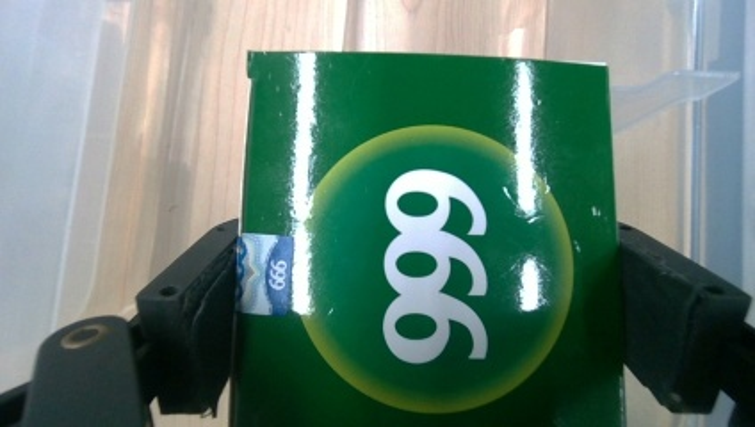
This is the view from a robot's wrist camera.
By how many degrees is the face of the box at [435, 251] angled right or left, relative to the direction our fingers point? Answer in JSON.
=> {"direction": "none", "degrees": 0}
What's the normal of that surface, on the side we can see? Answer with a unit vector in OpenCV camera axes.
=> (0.00, -0.09, -1.00)
